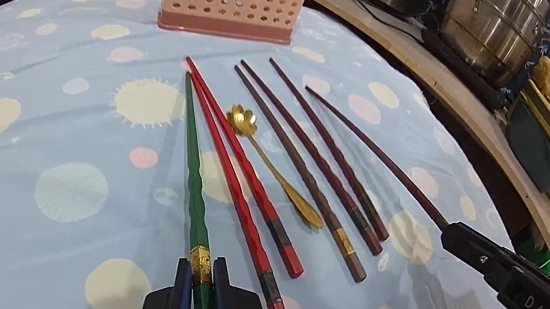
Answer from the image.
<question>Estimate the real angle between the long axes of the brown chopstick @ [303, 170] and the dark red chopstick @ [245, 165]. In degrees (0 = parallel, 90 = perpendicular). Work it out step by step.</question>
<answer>Ends: lower [361, 281]; upper [235, 66]
Axis, upper to lower (right, down, forward): (0.42, 0.73, -0.54)
Other ends: upper [186, 57]; lower [298, 276]
Other axis, lower to upper: (-0.44, -0.74, 0.52)
Result: 1°</answer>
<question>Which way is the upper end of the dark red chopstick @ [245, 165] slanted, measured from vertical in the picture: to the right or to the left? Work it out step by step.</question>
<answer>Ends: upper [186, 57]; lower [298, 276]
Result: To the left</answer>
